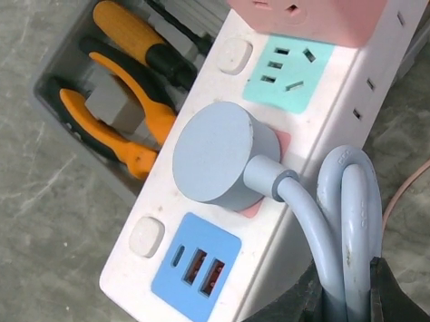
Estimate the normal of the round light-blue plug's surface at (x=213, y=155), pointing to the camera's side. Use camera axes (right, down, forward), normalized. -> (-0.63, -0.27, -0.73)
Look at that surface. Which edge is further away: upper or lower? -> upper
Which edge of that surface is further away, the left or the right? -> left
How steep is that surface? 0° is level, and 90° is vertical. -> 9°
